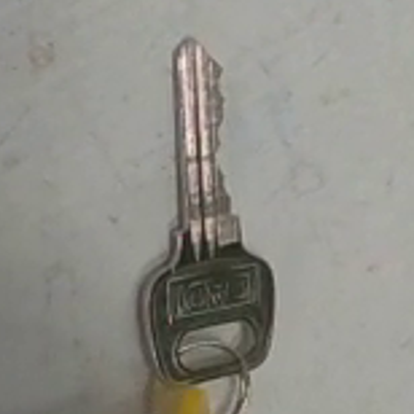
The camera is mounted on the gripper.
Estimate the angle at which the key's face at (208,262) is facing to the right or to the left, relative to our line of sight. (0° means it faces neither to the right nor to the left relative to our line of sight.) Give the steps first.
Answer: Normal (right, down, forward): (0.58, 0.09, -0.81)
Result: 36° right
